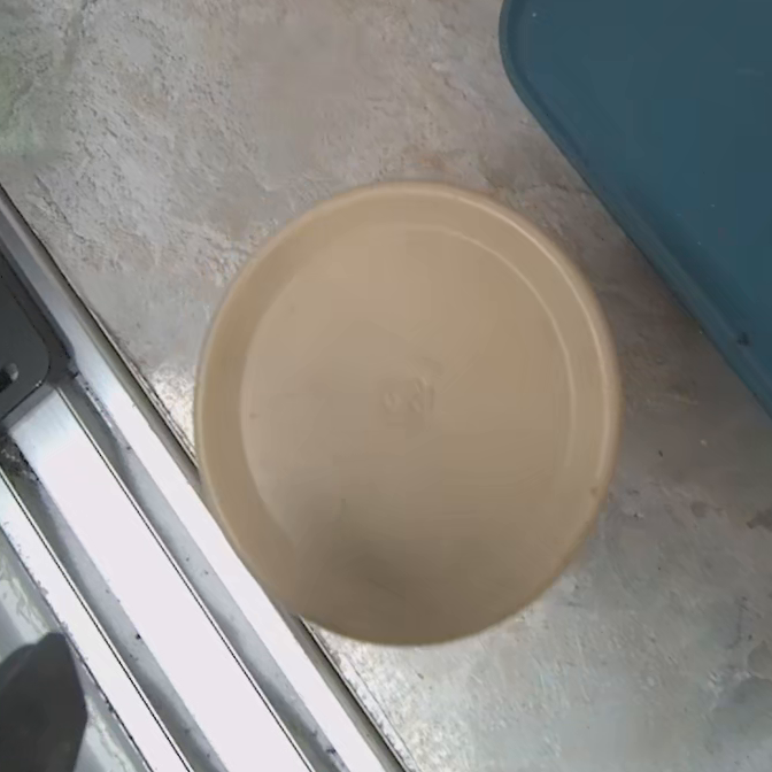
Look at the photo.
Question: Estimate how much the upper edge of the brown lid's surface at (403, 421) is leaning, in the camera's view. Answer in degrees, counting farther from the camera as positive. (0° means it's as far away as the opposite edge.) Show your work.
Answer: Normal (right, down, forward): x=-0.15, y=0.01, z=-0.99
Result: -3

